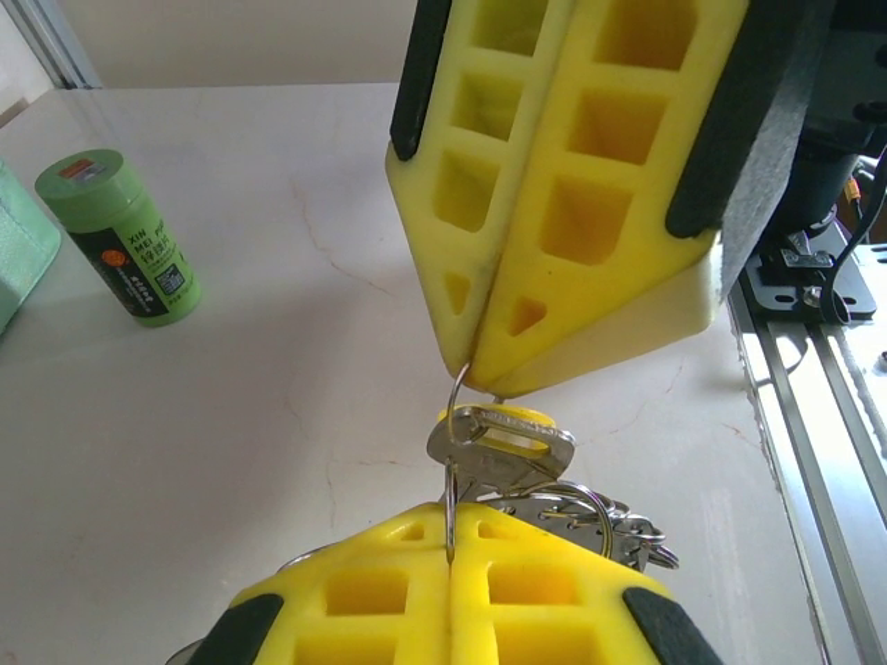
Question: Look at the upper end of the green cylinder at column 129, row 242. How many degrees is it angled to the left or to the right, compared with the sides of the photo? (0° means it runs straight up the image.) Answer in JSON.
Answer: {"direction": "left", "degrees": 32}

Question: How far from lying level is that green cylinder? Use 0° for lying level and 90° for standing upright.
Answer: 87°

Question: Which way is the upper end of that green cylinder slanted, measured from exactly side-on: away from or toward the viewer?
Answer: toward

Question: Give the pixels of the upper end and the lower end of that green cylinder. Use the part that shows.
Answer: column 74, row 154 and column 177, row 320

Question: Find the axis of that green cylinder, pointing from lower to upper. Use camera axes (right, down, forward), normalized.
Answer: [-0.09, -0.68, -0.72]

